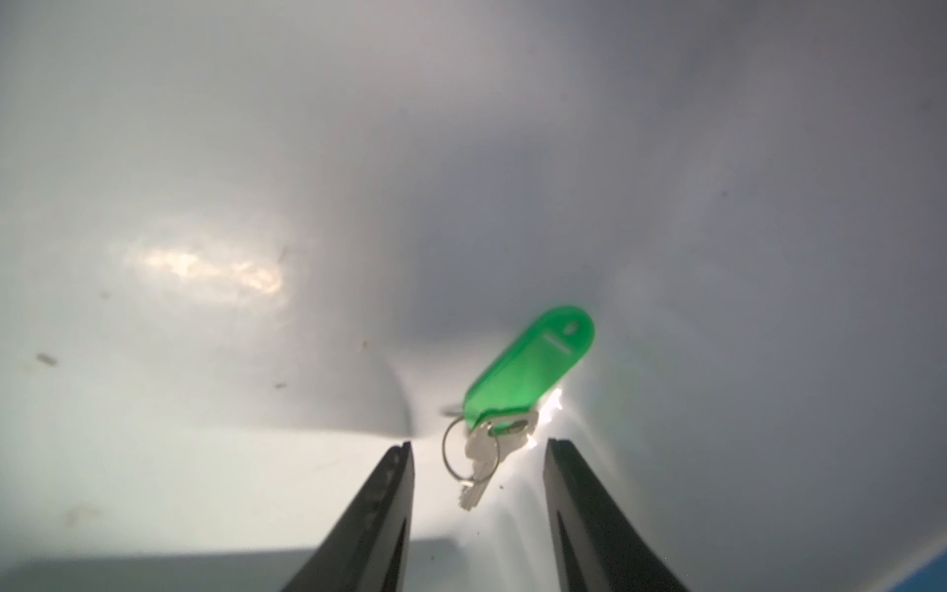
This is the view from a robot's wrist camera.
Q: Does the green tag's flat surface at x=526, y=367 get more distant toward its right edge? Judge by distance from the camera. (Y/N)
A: Y
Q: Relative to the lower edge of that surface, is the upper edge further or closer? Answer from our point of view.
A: Closer.
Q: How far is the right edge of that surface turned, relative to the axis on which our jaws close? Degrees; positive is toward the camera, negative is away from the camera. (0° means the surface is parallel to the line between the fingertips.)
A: -15
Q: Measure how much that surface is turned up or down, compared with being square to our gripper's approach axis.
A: 3 degrees down.
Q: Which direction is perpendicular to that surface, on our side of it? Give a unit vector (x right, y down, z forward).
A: [0.25, 0.50, -0.83]
